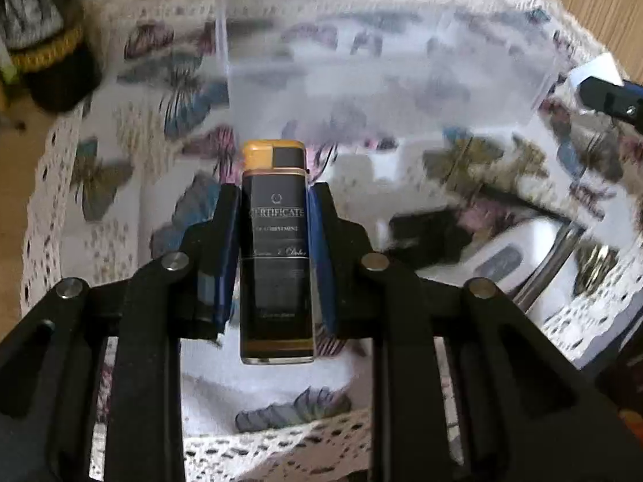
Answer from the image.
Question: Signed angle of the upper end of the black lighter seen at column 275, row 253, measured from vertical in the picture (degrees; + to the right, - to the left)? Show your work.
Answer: Ends: upper column 273, row 140; lower column 278, row 364
Result: -1

